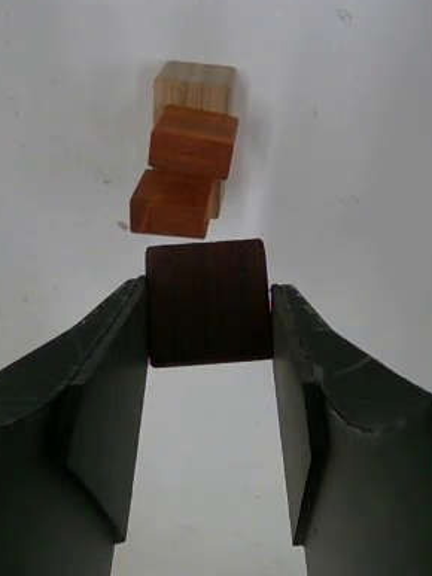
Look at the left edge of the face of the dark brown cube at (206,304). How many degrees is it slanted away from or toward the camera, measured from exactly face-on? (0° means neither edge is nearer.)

Away from the camera by 5°.

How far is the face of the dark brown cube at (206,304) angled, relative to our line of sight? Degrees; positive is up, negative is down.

2

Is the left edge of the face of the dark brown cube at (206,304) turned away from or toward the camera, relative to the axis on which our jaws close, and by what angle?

Away from the camera by 2°.

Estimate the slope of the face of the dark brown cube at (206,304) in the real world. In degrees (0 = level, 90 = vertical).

40°.

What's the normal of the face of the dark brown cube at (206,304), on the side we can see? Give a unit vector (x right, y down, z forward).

(-0.07, -0.06, -1.00)

